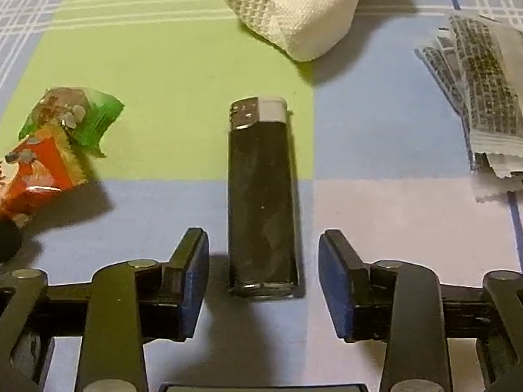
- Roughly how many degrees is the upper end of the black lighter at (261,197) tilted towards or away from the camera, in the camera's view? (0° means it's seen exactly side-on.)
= 33° away
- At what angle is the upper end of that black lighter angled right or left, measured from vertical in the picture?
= 2° left
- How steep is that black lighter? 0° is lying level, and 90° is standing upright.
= 1°
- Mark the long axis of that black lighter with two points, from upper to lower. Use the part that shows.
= (259,97) and (264,297)
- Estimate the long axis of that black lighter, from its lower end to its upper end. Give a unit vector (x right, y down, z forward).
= x=-0.02, y=-0.85, z=0.53
